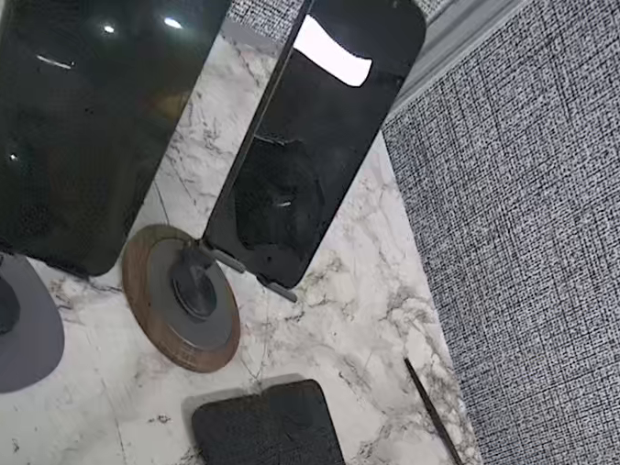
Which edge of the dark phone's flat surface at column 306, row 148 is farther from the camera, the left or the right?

right

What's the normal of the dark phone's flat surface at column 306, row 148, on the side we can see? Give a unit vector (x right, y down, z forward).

[0.50, 0.33, -0.80]

